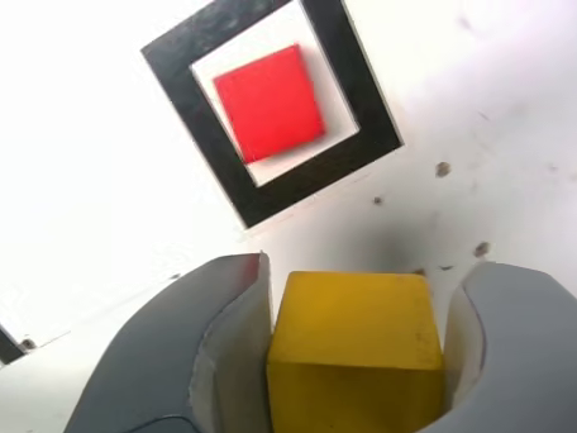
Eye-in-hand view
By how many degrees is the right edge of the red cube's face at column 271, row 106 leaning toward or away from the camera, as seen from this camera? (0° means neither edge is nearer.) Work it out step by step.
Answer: Normal (right, down, forward): x=0.05, y=0.28, z=-0.96
Result: 1 degree away from the camera.
